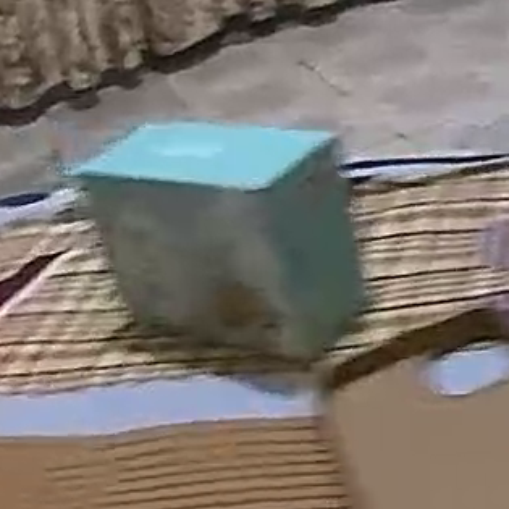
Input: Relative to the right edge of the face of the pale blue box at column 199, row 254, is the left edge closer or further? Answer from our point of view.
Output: Further
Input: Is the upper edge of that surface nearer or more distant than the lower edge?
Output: Nearer
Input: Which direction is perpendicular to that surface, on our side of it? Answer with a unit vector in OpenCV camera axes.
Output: [-0.63, 0.46, -0.62]
